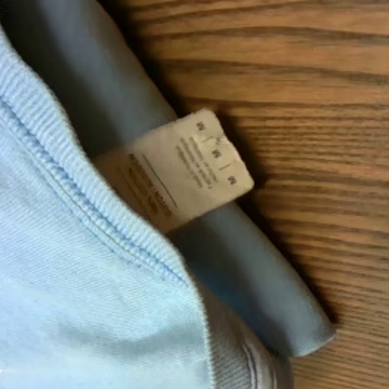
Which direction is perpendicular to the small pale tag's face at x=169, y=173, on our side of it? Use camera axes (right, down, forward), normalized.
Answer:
[-0.03, 0.10, -0.99]
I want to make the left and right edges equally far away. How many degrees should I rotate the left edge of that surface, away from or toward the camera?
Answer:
Turn it toward the camera by 5 deg.
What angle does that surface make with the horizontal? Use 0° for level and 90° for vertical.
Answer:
42 deg.
